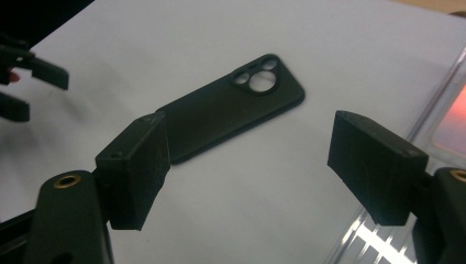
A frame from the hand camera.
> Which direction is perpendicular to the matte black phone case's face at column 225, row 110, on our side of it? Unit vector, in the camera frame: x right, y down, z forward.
(-0.24, -0.47, -0.85)
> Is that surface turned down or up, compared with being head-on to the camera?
Up
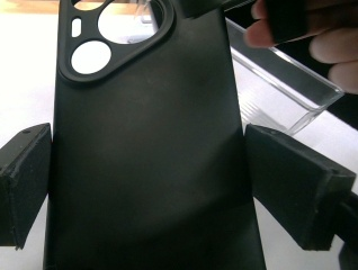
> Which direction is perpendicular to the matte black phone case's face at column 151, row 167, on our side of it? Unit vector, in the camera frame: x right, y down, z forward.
(0.12, -0.24, -0.96)
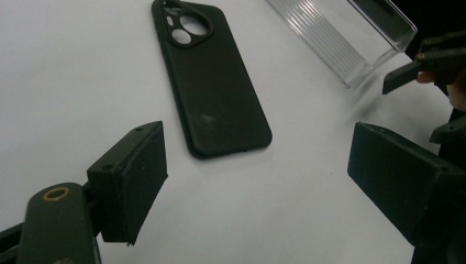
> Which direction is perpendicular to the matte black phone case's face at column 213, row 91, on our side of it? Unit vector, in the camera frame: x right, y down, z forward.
(0.41, -0.41, -0.81)
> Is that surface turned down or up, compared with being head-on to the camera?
Up
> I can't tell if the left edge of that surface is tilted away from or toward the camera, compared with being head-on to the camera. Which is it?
Toward the camera
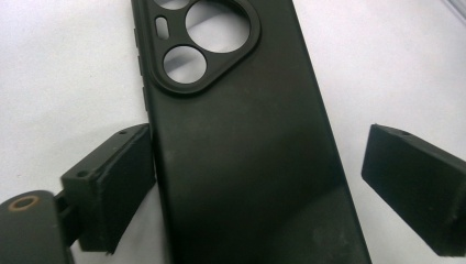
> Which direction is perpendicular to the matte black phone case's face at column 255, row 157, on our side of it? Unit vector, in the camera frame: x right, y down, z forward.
(0.15, -0.23, -0.96)
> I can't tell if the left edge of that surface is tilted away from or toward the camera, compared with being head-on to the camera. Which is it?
Toward the camera
